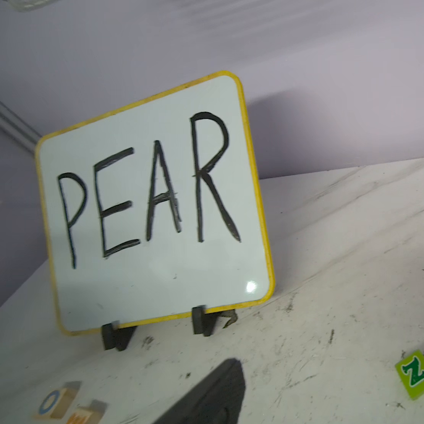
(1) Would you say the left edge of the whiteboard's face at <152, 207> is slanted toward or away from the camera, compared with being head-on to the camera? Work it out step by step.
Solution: Normal (right, down, forward): x=-0.66, y=-0.04, z=-0.75
Result: Away.
